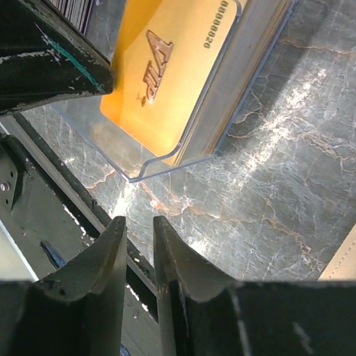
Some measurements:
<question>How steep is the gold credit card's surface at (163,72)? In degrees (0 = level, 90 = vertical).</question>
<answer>2°</answer>
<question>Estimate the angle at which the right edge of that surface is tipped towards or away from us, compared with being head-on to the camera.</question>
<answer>towards us by 38°</answer>
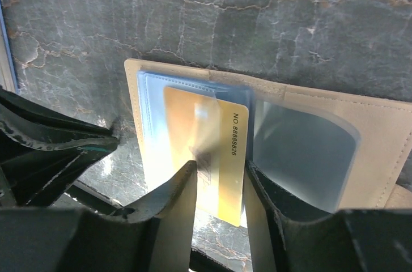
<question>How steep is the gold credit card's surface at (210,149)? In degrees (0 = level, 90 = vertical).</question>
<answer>2°</answer>
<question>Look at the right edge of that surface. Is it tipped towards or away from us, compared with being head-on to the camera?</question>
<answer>towards us</answer>
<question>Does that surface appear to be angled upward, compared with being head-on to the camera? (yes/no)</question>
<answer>no</answer>
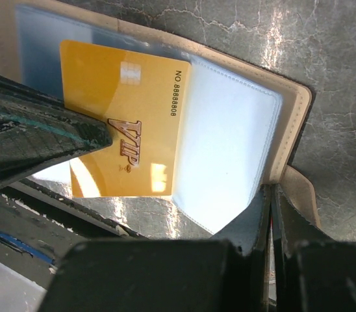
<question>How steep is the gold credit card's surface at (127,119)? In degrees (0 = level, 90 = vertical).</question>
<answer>41°</answer>
